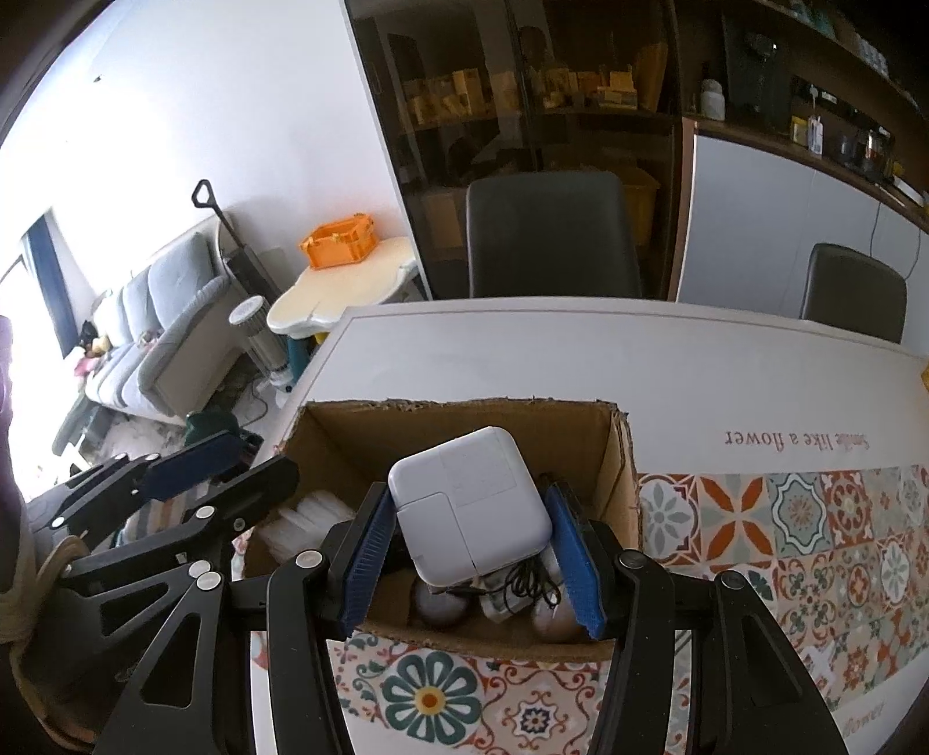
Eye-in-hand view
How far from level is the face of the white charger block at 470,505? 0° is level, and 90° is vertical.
14°
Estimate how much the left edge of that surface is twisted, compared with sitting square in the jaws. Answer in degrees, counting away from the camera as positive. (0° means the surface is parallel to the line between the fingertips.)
4
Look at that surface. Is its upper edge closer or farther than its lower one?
farther
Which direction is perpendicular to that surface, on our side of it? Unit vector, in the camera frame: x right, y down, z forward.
(-0.08, -0.52, -0.85)
